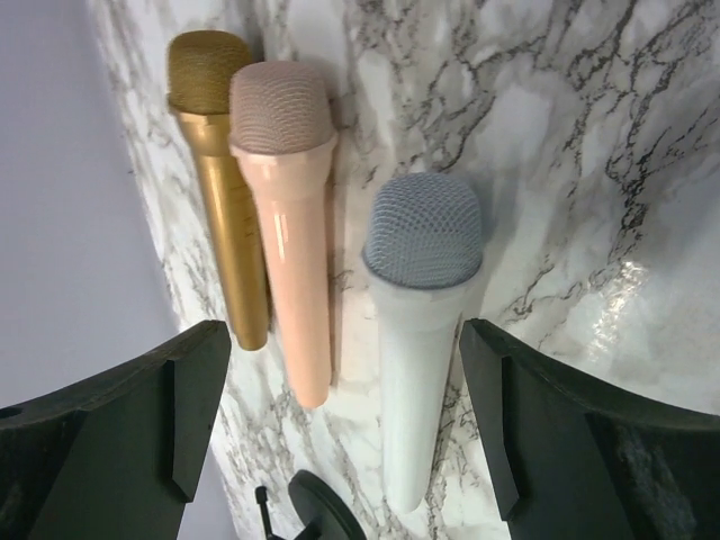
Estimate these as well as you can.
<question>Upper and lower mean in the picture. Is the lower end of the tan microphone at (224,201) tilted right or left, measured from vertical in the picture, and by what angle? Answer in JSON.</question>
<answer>{"direction": "right", "degrees": 13}</answer>
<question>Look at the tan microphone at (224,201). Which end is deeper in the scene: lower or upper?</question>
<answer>lower</answer>
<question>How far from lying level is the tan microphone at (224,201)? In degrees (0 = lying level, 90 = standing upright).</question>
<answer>8 degrees</answer>
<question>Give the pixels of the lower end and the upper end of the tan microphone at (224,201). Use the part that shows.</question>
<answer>(260,348) and (184,32)</answer>
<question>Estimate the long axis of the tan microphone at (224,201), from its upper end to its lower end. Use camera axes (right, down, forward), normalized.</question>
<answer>x=-0.03, y=0.69, z=0.73</answer>
